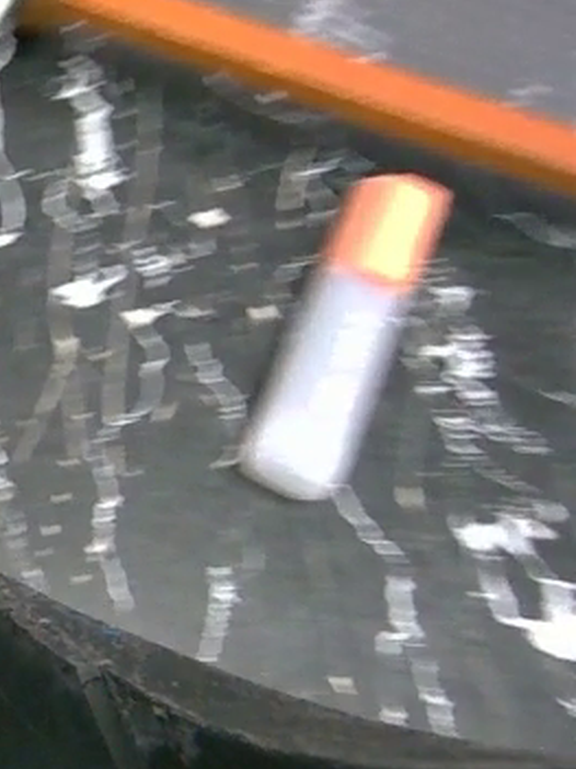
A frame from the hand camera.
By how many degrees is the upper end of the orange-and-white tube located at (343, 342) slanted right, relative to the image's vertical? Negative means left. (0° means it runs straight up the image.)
21
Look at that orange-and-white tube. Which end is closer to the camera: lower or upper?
The lower end
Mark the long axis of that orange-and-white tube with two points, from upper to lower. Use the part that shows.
(408, 175) and (283, 495)
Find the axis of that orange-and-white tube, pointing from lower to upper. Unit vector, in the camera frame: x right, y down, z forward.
[0.26, -0.79, 0.55]
